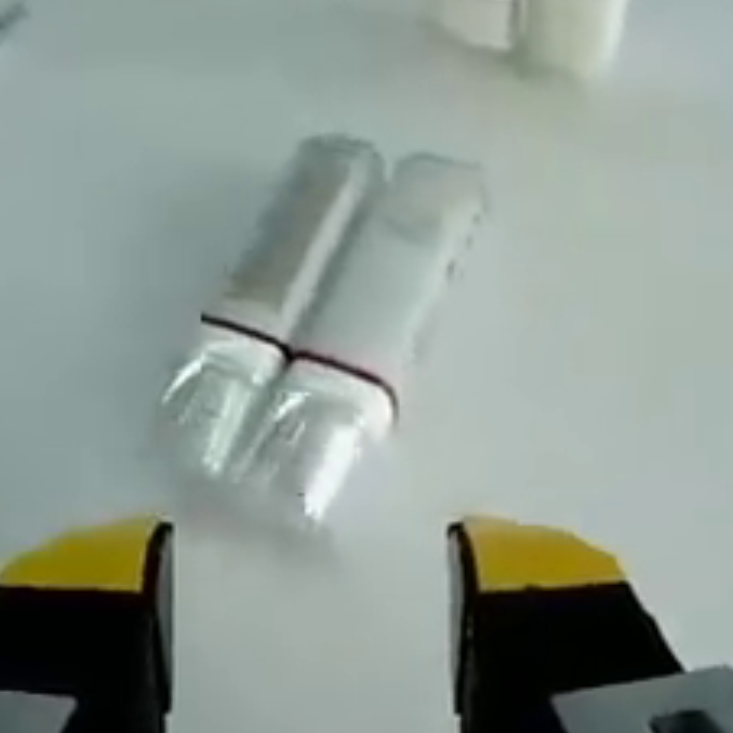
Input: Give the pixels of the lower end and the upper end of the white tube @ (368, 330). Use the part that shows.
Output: (274, 500) and (458, 158)
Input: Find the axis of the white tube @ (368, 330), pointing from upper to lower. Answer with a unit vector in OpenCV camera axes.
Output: [-0.43, 0.81, -0.40]
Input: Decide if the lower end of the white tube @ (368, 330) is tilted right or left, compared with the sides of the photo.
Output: left
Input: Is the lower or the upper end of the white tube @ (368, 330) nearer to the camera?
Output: lower
